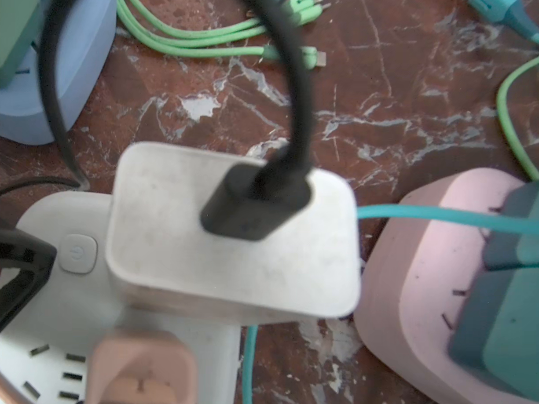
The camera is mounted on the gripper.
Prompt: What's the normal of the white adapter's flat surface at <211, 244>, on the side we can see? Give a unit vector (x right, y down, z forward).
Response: (0.32, -0.37, -0.87)

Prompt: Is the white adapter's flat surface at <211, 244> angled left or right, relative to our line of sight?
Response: Right.

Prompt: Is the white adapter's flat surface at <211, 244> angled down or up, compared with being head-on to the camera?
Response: Up.

